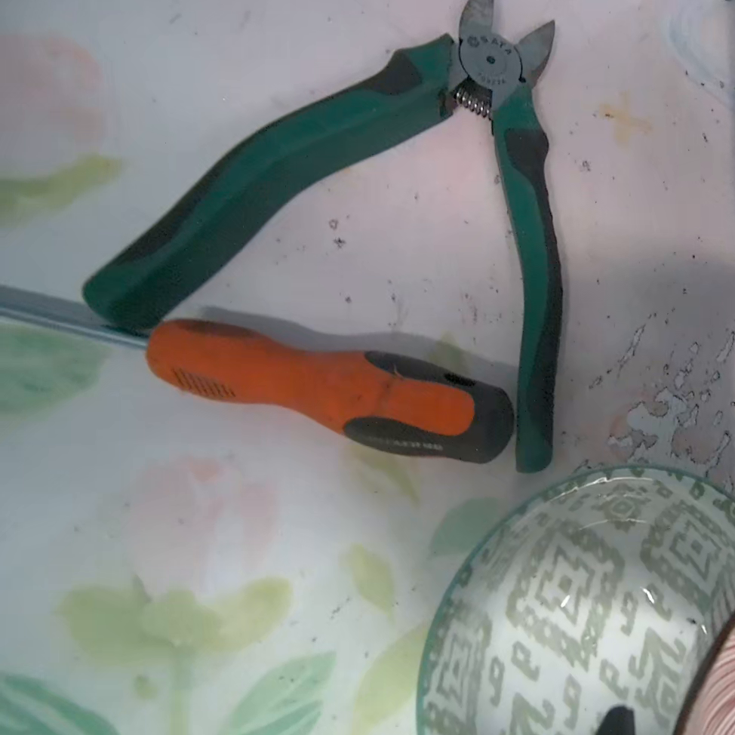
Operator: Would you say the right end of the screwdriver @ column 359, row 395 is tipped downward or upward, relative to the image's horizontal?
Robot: Downward.
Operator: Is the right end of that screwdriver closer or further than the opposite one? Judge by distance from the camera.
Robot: Closer.
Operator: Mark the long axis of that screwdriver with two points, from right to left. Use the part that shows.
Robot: column 512, row 432 and column 147, row 343
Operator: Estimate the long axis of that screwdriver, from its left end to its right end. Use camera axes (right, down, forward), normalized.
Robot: [0.89, 0.23, -0.38]
